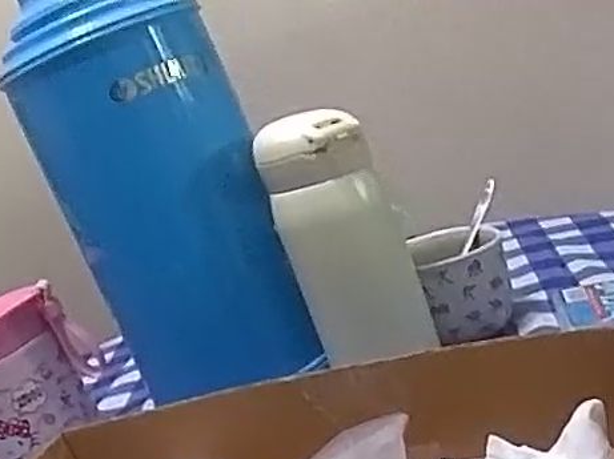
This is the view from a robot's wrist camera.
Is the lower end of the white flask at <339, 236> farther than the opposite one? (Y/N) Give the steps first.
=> Ends: lower <387, 361>; upper <289, 114>
Axis, upper to lower (right, down, forward): [0.35, 0.91, 0.20]
Result: Y
